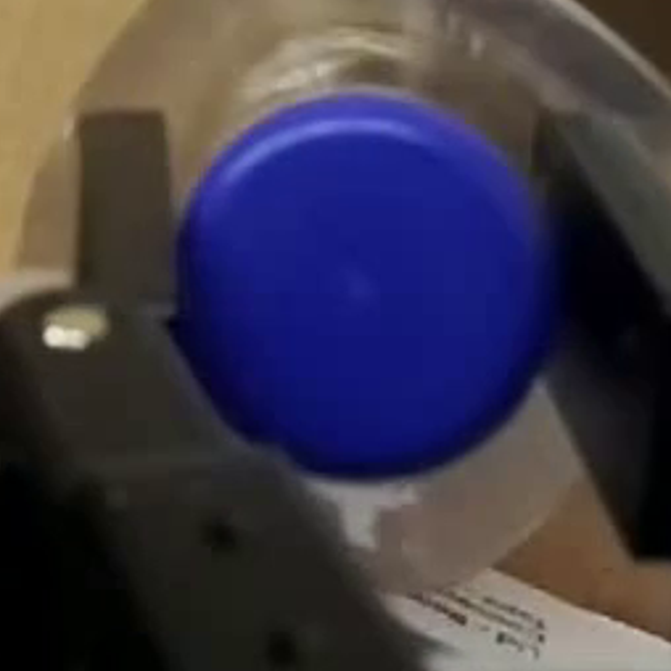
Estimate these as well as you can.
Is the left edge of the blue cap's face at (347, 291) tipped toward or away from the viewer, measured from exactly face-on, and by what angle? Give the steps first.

Normal (right, down, forward): [0.12, 0.07, -0.99]
Result: 7 deg toward

